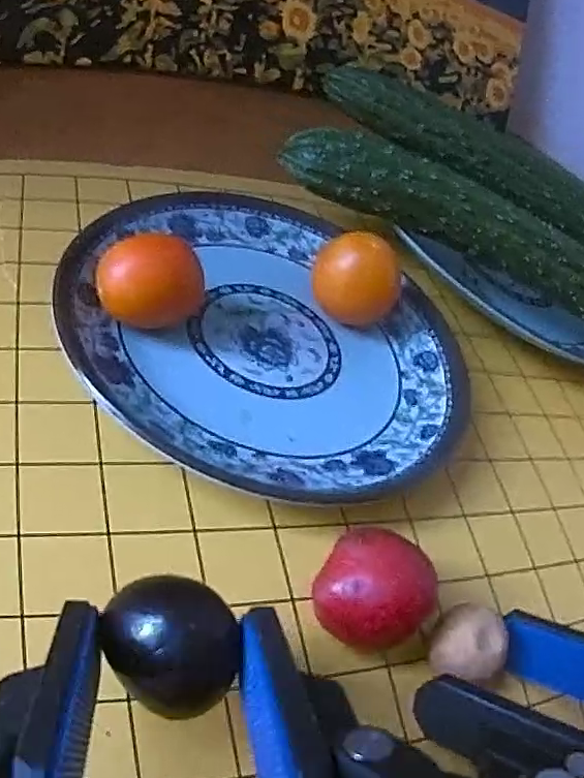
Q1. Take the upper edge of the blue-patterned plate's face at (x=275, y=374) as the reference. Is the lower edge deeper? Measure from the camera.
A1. no

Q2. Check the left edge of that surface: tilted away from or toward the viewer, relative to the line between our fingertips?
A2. toward the viewer

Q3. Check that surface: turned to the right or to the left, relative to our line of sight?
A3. to the right

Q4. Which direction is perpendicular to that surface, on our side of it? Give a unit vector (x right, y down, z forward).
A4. (0.33, -0.66, -0.68)

